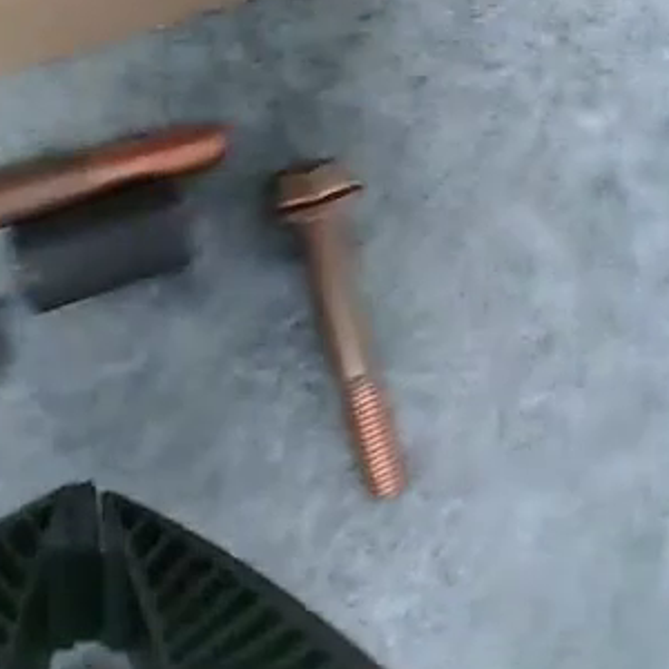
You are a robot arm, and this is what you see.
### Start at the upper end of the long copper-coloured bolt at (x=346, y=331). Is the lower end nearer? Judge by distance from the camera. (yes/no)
no

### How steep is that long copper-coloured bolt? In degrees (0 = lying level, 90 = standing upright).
5 deg

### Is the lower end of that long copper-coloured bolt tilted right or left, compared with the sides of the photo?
right

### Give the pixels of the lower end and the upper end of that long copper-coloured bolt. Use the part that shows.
(x=387, y=497) and (x=305, y=166)

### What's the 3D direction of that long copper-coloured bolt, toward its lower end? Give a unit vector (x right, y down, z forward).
[0.23, 0.94, 0.24]

